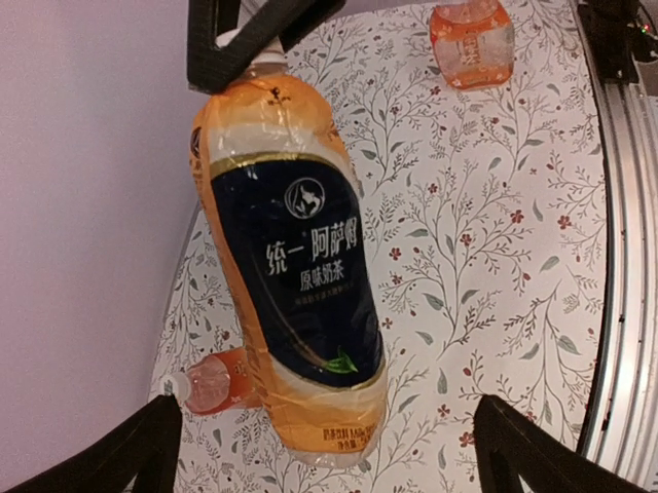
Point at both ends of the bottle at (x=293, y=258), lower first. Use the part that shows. (x=352, y=465) and (x=244, y=48)
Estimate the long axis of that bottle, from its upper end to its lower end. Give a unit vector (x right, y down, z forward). x=0.20, y=0.92, z=0.32
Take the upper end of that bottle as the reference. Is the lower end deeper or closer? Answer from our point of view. Deeper.
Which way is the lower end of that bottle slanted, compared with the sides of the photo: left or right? Right.
